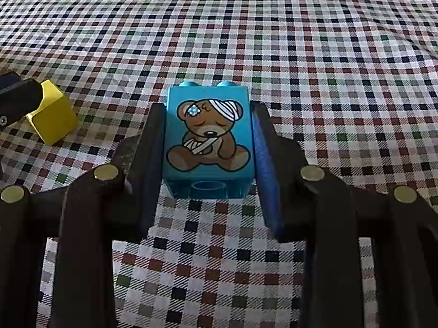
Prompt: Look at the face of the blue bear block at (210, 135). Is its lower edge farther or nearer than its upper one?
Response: Nearer

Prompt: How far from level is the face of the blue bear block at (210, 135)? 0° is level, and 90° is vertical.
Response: 10°

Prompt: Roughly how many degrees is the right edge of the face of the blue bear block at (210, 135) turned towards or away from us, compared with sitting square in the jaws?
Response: 2° towards

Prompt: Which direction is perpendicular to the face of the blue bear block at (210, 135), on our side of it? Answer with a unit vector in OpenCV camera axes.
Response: [0.01, -0.34, -0.94]

